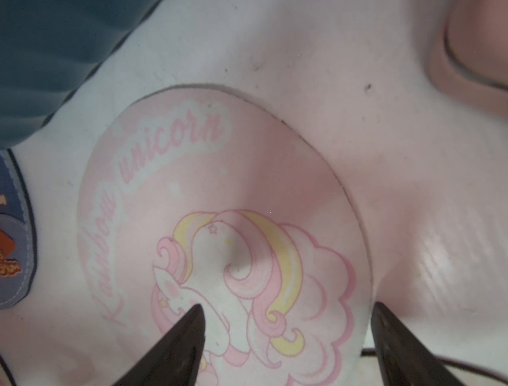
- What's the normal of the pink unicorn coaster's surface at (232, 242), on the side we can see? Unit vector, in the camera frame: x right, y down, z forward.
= x=-0.42, y=0.19, z=-0.89
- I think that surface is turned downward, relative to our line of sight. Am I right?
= Yes.
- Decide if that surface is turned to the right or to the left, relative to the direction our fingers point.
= Left.
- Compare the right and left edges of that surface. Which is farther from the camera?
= Left.
